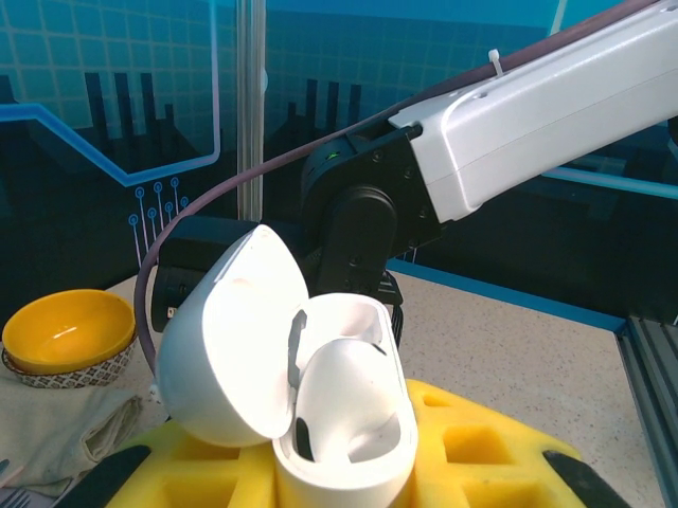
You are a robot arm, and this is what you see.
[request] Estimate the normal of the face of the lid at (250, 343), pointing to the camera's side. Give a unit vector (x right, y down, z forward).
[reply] (0.87, -0.44, -0.21)
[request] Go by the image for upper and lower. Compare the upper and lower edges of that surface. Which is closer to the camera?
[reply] lower
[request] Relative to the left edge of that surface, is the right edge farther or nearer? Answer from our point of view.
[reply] farther
